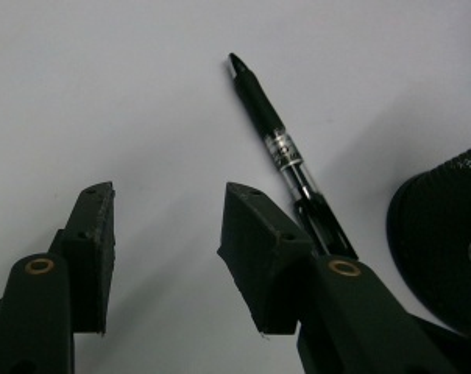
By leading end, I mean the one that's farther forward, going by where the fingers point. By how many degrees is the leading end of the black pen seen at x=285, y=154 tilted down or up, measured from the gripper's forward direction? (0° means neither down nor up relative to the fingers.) Up by 51 degrees.
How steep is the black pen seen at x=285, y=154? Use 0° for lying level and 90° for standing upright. 1 degree.
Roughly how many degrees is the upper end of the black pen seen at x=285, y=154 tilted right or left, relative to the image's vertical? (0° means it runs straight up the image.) Left by 28 degrees.
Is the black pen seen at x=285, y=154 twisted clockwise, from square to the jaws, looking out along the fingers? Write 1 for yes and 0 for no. 0
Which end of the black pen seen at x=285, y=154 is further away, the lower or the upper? The upper end.
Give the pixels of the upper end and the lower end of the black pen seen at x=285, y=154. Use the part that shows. x=230, y=54 and x=342, y=262
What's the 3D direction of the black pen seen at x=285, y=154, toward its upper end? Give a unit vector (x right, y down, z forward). [-0.39, -0.88, 0.26]
